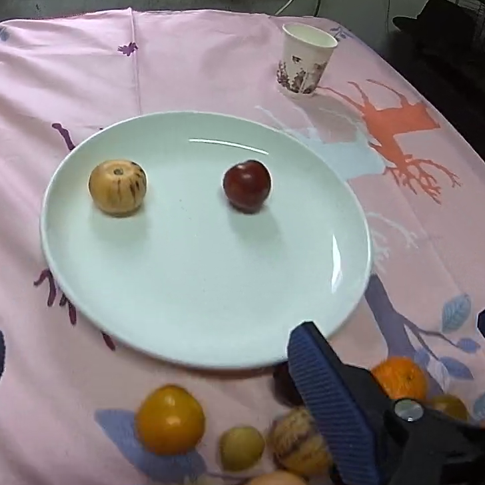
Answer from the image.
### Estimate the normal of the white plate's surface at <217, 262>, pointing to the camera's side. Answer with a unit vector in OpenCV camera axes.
x=0.20, y=-0.62, z=-0.76

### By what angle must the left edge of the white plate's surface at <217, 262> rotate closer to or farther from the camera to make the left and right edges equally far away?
Turn it 11° farther from the camera

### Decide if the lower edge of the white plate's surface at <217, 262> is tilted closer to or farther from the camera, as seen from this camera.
Closer

